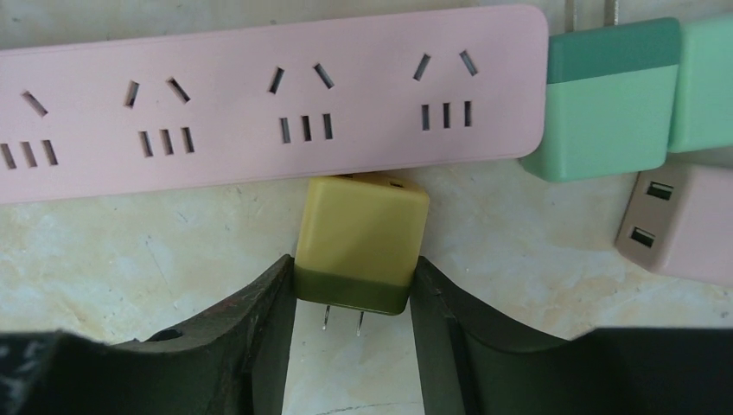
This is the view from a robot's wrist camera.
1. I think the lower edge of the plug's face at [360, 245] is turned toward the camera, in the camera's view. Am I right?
no
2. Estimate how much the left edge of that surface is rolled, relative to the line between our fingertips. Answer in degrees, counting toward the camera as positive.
0
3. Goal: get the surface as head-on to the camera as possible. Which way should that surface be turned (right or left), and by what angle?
turn it right by 1°
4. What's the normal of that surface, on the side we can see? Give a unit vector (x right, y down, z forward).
[0.00, 0.22, -0.97]
